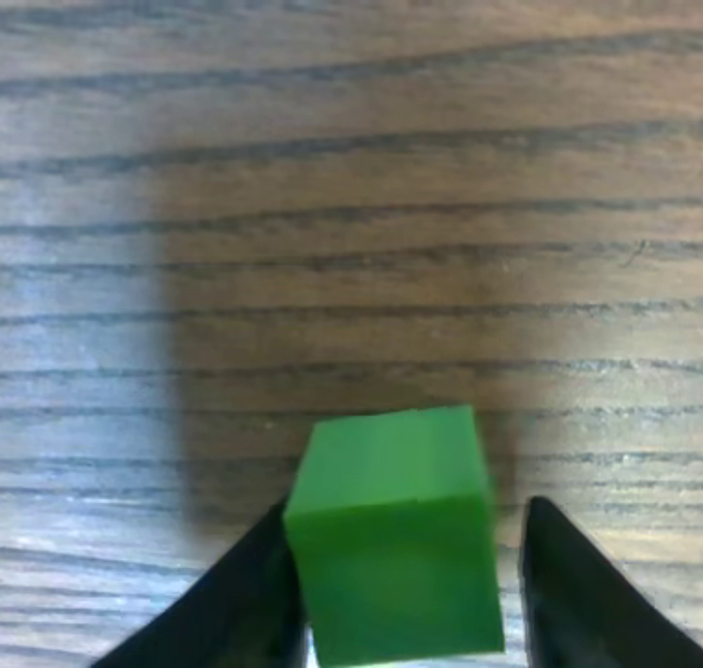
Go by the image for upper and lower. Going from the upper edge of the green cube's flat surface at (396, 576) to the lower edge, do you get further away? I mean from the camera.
yes
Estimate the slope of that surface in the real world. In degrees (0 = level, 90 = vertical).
4°
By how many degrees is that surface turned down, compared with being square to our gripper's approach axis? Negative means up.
-16
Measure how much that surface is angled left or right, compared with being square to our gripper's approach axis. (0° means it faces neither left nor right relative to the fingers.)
right by 3°
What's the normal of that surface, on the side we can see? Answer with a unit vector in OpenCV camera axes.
[-0.06, 0.20, -0.98]
